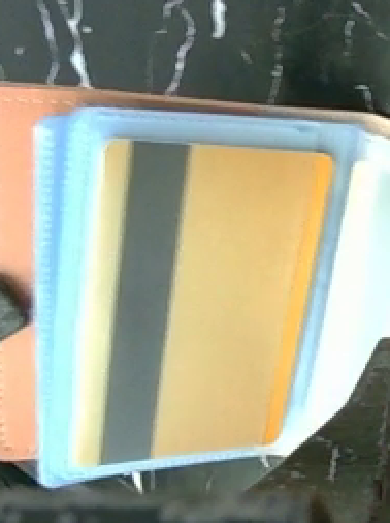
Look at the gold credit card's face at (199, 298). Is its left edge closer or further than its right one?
Closer
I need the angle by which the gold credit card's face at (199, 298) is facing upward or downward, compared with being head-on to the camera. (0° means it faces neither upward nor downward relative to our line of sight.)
Down by 31°
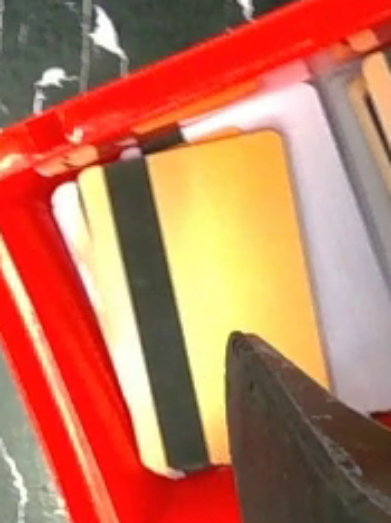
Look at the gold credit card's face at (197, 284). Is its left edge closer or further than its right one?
Further
